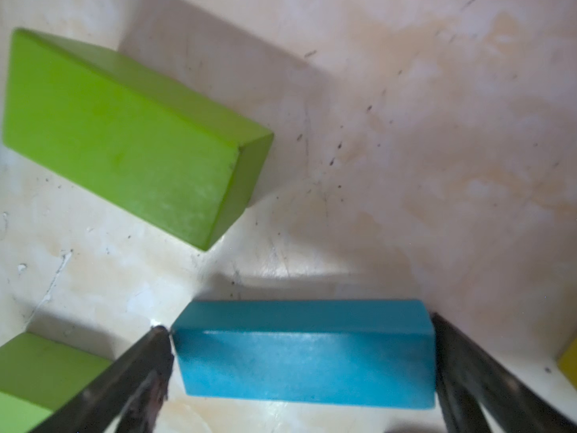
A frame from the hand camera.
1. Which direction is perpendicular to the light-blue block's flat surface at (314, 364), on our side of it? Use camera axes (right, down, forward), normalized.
[-0.18, 0.33, -0.93]
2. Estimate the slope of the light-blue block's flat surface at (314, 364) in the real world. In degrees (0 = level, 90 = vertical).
2 degrees
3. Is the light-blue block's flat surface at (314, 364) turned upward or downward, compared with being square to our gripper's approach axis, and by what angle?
13 degrees up
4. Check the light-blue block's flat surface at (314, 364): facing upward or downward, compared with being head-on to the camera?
down
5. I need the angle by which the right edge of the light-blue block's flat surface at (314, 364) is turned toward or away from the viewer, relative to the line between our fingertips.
7 degrees toward
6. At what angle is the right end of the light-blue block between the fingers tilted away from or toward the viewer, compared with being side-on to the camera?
11 degrees toward
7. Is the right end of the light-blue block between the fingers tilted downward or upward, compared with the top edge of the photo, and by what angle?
2 degrees down
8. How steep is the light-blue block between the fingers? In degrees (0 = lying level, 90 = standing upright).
1 degree
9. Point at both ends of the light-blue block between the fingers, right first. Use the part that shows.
(439, 360) and (167, 349)
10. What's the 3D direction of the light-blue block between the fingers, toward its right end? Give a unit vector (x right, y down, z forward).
[0.98, -0.04, -0.21]
